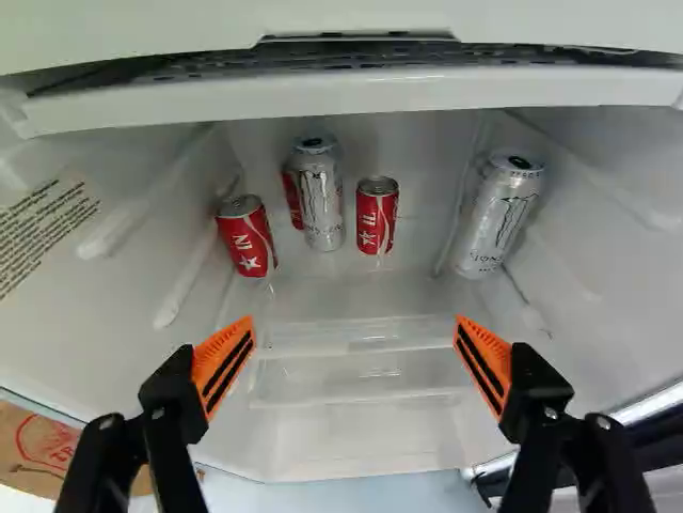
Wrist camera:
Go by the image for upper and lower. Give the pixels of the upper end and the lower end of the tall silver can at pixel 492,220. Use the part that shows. 528,155 and 462,275
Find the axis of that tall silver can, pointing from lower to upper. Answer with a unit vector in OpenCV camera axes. x=0.03, y=-0.72, z=-0.69
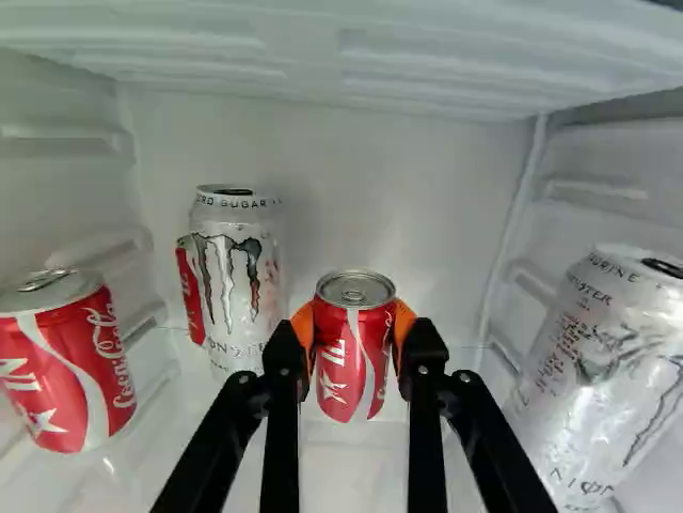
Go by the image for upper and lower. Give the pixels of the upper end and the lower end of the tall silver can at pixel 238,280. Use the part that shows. 235,186 and 242,377
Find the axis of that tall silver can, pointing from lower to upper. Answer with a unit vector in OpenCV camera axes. x=0.11, y=-0.94, z=-0.32
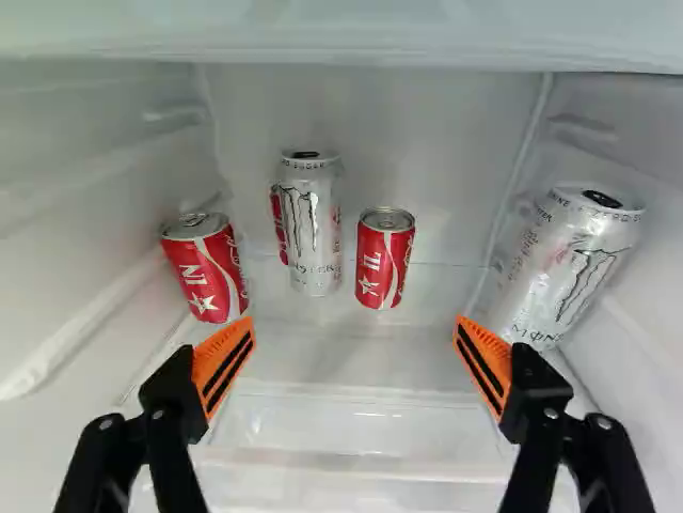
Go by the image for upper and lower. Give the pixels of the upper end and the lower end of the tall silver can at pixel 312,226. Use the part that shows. 307,150 and 316,296
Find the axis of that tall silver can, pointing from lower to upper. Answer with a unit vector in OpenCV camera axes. x=0.02, y=-0.84, z=-0.55
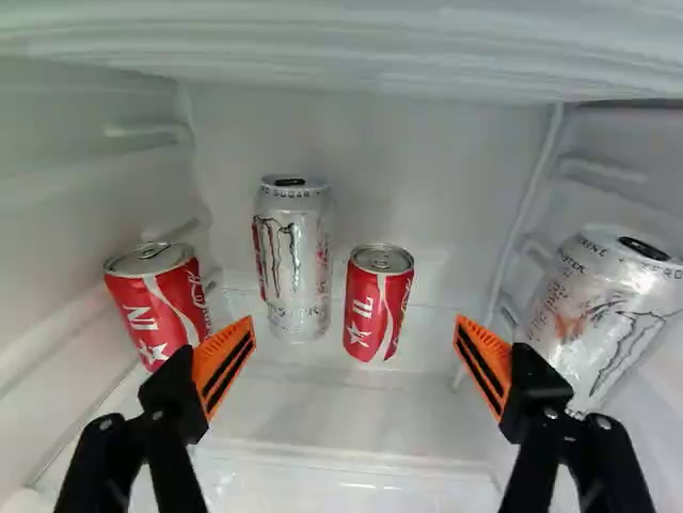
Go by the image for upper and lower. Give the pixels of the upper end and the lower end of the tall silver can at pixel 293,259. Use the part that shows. 287,174 and 299,342
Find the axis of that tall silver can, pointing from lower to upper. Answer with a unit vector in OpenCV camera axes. x=0.03, y=-0.89, z=-0.45
